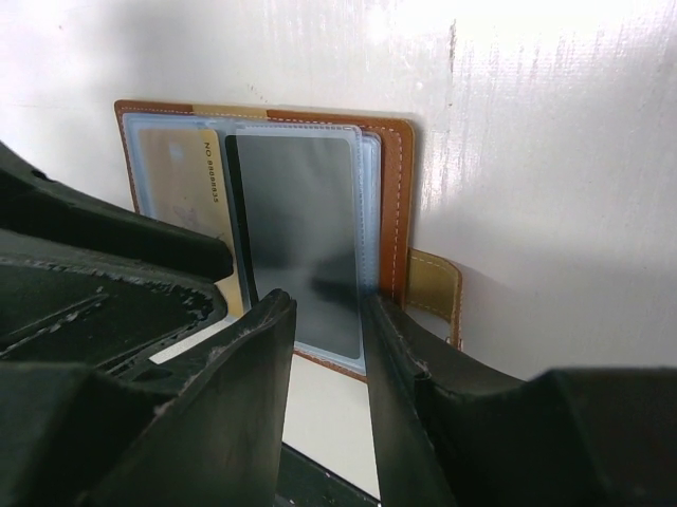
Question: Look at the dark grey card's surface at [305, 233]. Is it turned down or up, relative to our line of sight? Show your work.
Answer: Normal (right, down, forward): (-0.54, 0.36, -0.76)
Result: down

